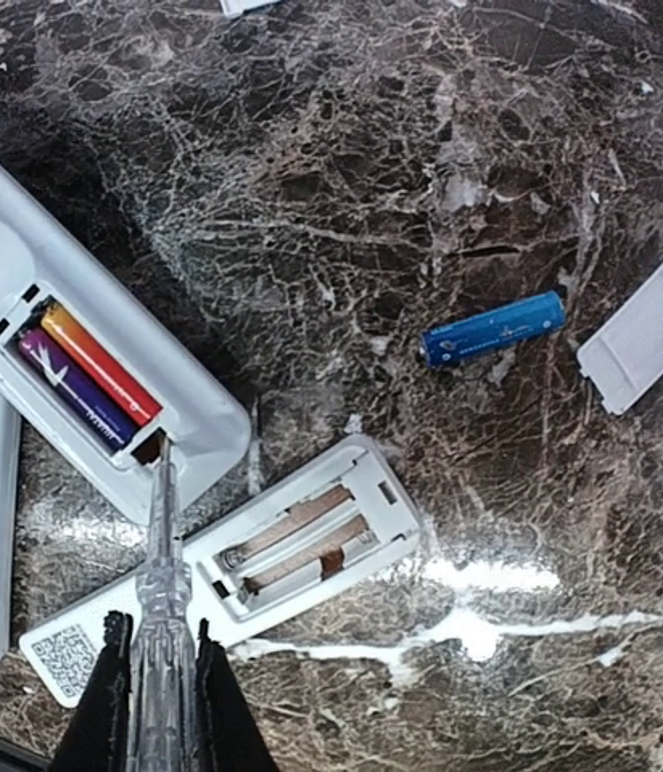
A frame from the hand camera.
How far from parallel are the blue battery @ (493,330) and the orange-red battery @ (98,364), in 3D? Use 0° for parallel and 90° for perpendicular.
68°
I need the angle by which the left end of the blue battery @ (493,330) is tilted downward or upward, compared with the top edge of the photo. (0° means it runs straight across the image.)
Down by 18°
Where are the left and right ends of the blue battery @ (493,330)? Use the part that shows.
(423,353) and (563,307)
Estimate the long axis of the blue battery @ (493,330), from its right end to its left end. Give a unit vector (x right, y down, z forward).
(-0.95, 0.29, 0.11)
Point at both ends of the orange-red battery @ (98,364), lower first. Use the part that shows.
(151,419) and (46,309)
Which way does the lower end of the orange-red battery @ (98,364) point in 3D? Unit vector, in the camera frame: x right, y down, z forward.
(0.64, 0.72, 0.26)
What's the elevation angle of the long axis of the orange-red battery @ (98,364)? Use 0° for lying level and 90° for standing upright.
15°
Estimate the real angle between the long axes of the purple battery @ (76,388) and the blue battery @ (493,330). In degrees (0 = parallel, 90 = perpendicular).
69°
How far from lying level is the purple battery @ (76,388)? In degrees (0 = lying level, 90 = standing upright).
14°
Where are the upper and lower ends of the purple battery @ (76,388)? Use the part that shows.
(26,332) and (127,443)
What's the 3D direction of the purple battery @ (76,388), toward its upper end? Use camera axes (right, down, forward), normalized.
(-0.63, -0.74, -0.24)
